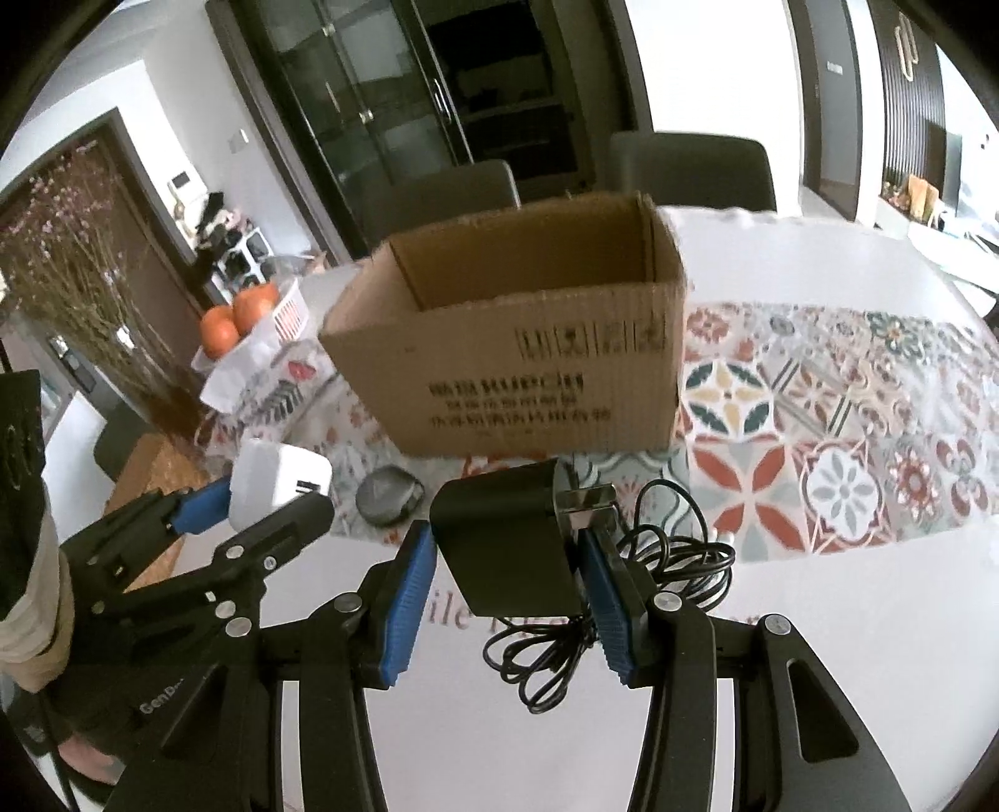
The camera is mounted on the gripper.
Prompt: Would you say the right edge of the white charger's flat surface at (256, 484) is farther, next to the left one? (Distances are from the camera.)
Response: No

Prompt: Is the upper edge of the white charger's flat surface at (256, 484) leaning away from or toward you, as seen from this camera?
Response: Away

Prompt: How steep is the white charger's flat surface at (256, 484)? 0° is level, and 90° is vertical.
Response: 25°

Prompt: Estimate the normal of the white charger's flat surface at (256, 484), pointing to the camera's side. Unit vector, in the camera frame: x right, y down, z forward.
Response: [-0.36, -0.26, -0.89]

